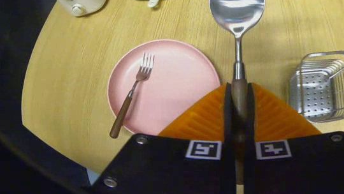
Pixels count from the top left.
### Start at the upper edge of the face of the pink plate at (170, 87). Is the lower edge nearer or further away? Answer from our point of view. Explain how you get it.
Normal (right, down, forward): (-0.38, -0.09, -0.92)
Result: Nearer

